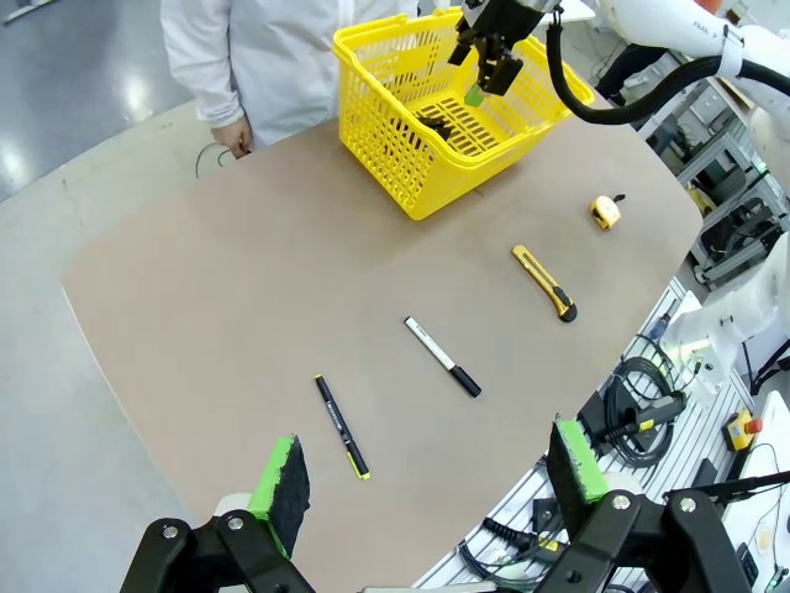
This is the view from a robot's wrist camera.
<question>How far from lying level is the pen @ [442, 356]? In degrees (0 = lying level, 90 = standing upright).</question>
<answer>3 deg</answer>
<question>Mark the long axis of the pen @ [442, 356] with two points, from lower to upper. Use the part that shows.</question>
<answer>[478, 394] and [406, 318]</answer>
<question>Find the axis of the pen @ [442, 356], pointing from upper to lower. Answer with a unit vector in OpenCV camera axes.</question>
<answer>(0.68, 0.71, -0.16)</answer>
